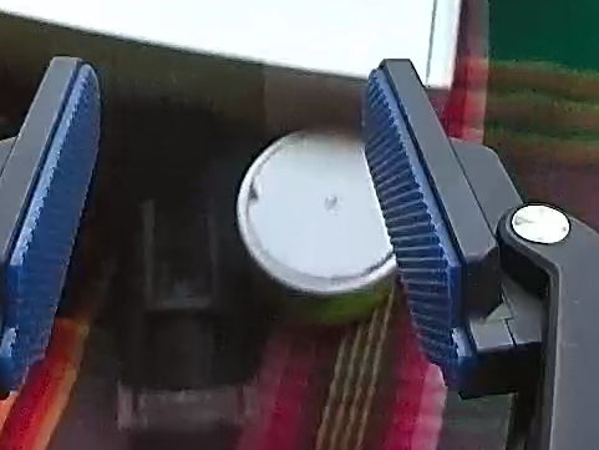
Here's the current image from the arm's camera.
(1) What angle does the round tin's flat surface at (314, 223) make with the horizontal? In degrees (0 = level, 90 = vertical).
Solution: 0 deg
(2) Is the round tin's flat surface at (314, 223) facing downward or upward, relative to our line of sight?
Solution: Up
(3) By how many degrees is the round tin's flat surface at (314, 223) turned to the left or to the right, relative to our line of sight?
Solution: Right by 2 deg
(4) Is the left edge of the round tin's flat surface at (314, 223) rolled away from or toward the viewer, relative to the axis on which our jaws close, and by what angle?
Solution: Away by 4 deg
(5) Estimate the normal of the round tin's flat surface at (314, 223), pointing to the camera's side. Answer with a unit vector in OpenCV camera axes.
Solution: [0.01, -0.36, -0.93]
